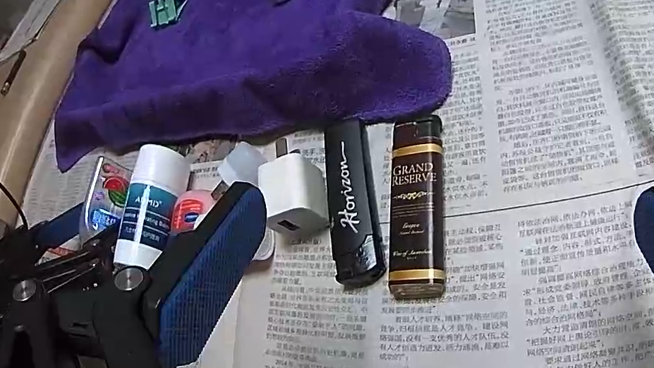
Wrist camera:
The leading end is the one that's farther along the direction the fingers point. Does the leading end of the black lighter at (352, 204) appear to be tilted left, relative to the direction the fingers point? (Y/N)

Y

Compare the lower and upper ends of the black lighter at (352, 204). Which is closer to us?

Lower.

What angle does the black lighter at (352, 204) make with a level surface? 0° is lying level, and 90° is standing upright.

0 deg.

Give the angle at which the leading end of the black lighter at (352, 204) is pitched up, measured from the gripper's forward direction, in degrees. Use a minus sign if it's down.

33

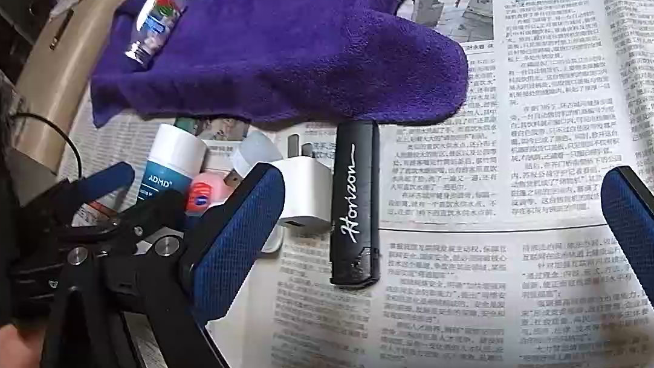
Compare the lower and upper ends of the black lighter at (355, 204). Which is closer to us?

Lower.

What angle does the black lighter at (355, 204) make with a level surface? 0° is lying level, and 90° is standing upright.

0 deg.

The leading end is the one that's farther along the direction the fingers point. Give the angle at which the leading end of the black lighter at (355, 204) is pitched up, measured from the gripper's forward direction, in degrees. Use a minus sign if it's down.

40

